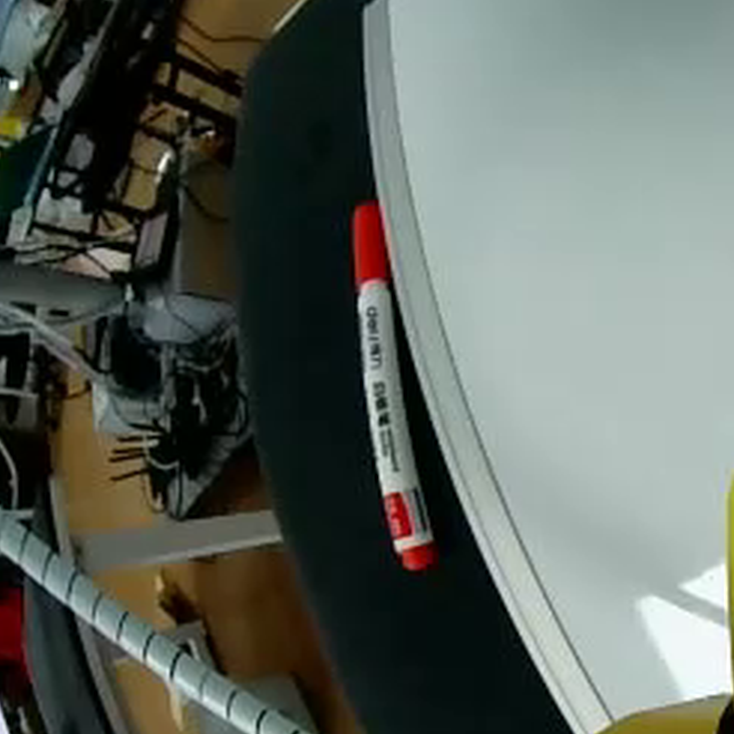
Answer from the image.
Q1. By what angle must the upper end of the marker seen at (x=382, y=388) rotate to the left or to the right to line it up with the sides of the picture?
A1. turn it 8° to the right

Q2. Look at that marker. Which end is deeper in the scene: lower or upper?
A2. the upper end

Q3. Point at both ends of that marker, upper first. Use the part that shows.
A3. (x=370, y=203) and (x=421, y=569)

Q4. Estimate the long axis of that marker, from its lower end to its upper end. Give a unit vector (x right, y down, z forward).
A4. [-0.15, -0.94, 0.31]

